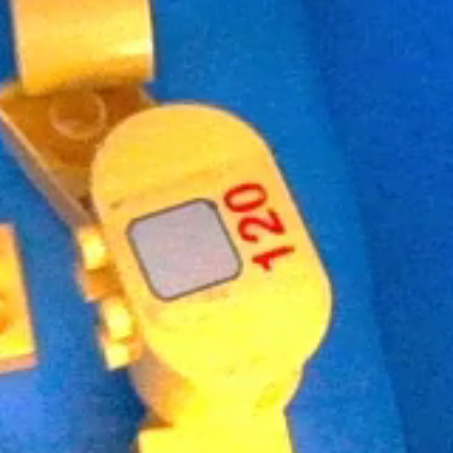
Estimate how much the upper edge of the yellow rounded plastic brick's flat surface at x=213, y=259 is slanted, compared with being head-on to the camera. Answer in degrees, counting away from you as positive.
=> 21
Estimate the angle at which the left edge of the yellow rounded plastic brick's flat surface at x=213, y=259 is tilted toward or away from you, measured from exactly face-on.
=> 3 deg toward.
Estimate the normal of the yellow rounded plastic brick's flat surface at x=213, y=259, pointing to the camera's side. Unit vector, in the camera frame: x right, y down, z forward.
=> [0.06, -0.38, -0.92]
